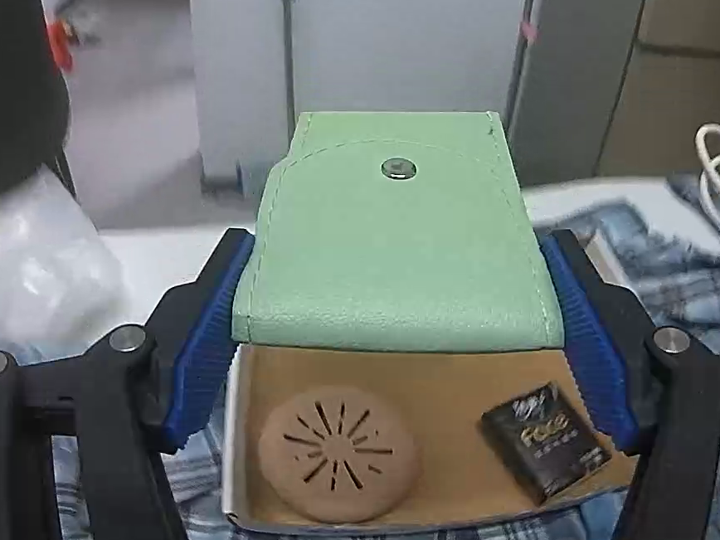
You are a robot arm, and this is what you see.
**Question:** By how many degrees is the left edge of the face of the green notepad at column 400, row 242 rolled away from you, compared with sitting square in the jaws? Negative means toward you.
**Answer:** -1

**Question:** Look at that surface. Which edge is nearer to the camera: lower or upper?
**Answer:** Lower

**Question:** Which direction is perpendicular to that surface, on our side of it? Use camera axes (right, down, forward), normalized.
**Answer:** x=-0.02, y=-0.66, z=-0.75

